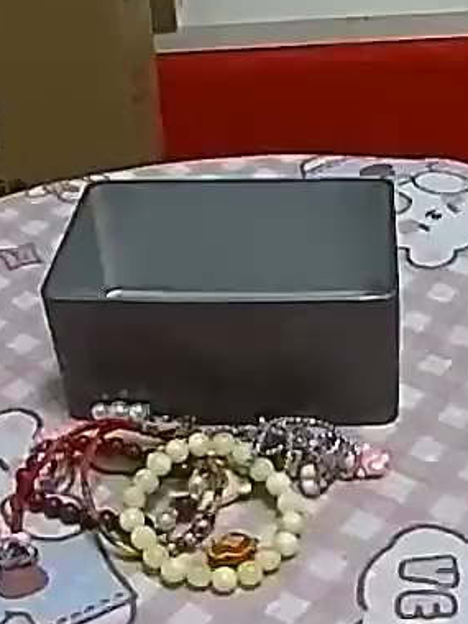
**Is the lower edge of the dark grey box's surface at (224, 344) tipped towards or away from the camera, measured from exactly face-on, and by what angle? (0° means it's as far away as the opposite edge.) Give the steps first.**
Normal (right, down, forward): x=-0.10, y=0.60, z=-0.79
Result: 39 degrees away.

